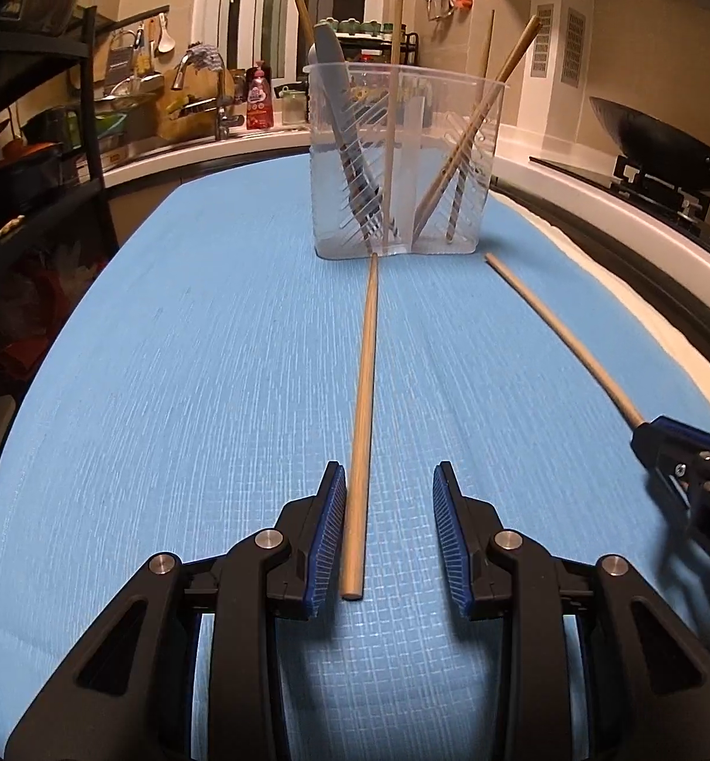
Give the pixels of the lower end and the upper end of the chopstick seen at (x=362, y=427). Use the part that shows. (x=352, y=600) and (x=376, y=254)
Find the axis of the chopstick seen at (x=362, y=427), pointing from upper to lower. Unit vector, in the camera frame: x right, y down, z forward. x=-0.07, y=0.68, z=-0.73
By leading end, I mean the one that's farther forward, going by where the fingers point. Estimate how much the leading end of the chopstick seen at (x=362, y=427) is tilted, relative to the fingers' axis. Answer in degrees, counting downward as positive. -28
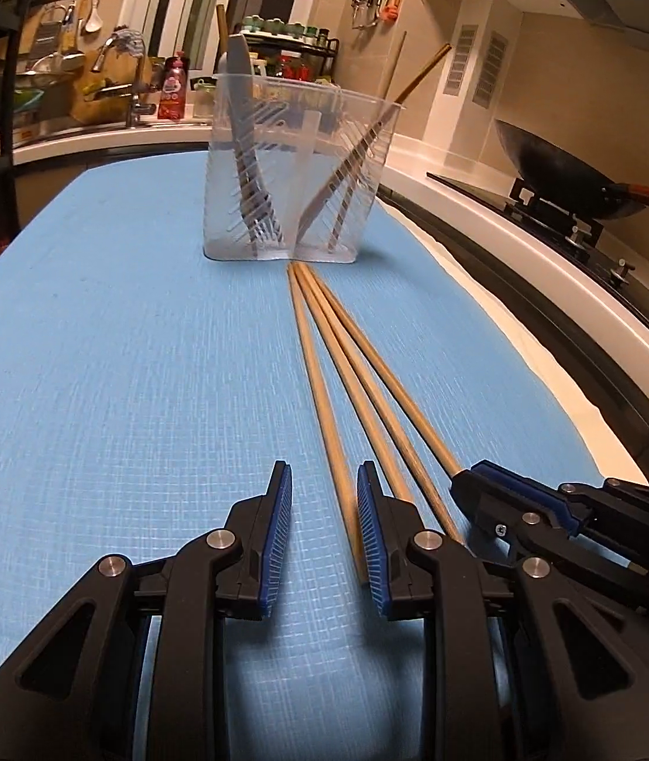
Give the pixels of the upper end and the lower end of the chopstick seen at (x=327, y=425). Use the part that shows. (x=288, y=266) and (x=367, y=582)
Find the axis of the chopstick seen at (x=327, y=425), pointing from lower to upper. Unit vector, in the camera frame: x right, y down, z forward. x=-0.19, y=-0.70, z=0.69
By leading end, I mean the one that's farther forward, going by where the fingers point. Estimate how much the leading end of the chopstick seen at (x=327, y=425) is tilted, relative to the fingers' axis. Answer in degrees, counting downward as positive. -30
